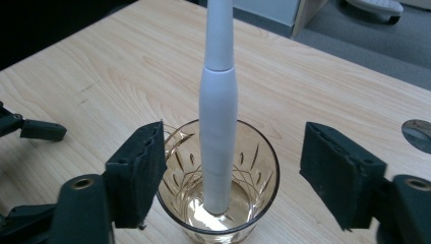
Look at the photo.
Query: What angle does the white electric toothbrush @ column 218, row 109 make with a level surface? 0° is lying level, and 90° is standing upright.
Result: 75 degrees
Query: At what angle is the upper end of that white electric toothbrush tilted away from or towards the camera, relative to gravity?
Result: 15 degrees away
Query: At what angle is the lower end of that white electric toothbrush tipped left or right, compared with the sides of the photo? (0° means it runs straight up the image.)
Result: 1 degree left
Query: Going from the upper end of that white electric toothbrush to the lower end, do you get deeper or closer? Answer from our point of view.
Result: Deeper
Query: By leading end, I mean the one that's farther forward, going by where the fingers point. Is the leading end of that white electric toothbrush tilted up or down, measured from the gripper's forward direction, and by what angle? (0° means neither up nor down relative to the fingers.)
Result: 69 degrees down
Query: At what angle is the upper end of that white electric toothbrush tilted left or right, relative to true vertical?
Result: 2 degrees right
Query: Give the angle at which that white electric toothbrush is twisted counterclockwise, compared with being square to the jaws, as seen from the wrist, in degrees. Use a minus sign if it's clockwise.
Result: 0
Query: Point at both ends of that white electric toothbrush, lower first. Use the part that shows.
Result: column 216, row 214 and column 220, row 0
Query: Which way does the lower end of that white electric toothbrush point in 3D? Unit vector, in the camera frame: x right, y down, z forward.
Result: (-0.01, 0.78, 0.62)
